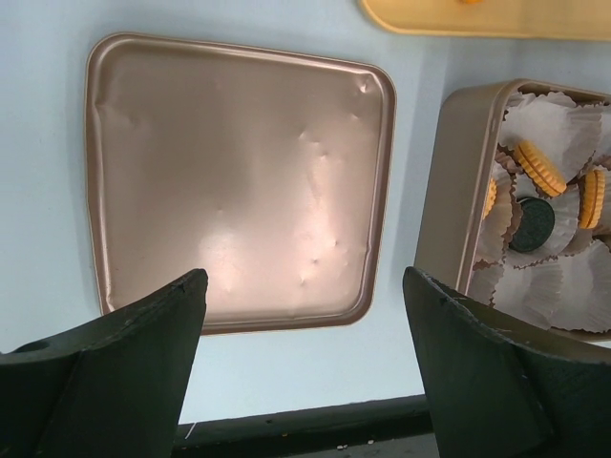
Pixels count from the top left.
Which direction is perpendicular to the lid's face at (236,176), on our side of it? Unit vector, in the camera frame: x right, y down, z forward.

(0.27, 0.24, -0.93)

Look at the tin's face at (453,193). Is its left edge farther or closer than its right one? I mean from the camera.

Farther.

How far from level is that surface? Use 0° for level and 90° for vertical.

89 degrees.

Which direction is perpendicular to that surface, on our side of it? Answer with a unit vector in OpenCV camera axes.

(-0.95, -0.03, -0.32)

